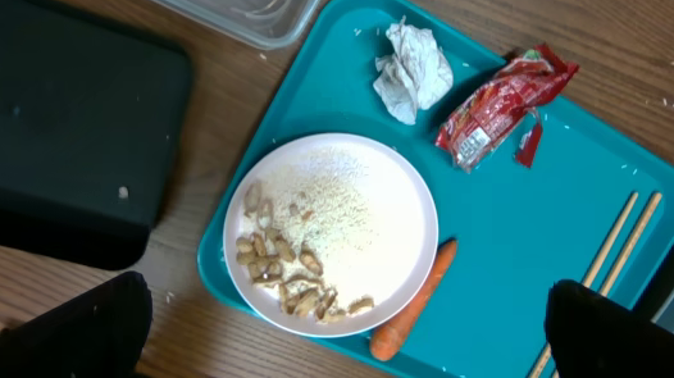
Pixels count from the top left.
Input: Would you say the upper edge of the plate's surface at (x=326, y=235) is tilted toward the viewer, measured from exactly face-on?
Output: yep
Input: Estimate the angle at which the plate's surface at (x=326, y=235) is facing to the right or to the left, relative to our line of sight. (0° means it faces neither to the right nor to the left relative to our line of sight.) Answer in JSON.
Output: {"direction": "right", "degrees": 5}
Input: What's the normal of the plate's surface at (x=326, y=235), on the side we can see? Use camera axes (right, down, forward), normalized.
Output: [0.11, 0.24, -0.96]
